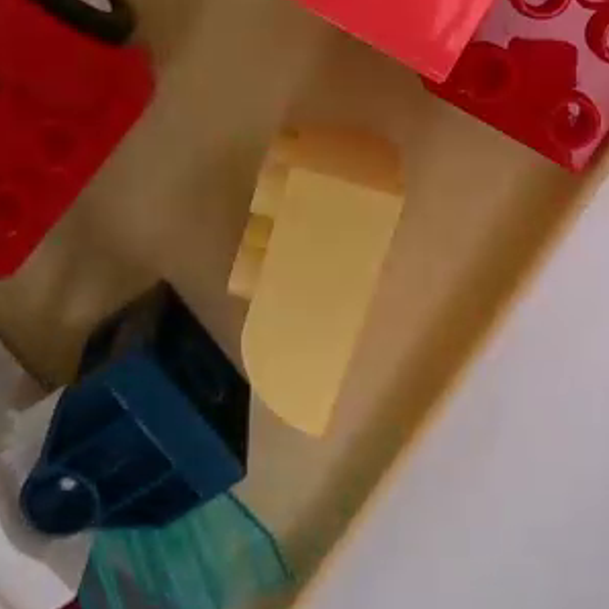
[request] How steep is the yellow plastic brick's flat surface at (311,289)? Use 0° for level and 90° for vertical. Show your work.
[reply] Normal (right, down, forward): [-0.07, 0.44, -0.89]
Up: [-0.06, 0.46, -0.89]
Result: 1°.
